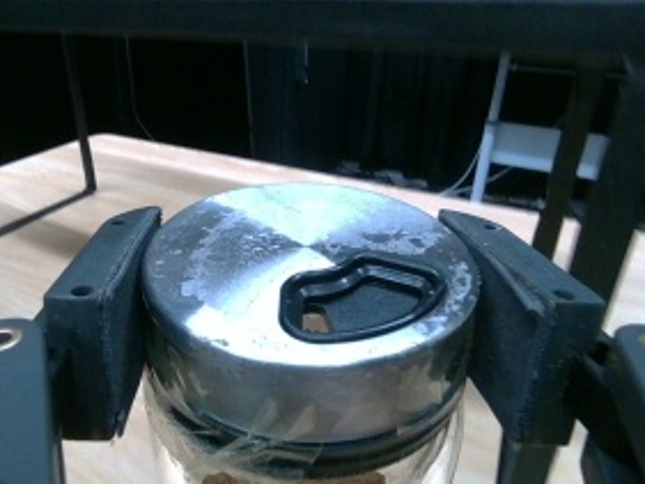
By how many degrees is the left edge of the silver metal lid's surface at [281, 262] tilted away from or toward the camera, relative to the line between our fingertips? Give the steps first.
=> Normal (right, down, forward): [0.06, -0.83, -0.55]
Line between the fingertips: [0.99, 0.00, 0.14]
Result: Away by 1°.
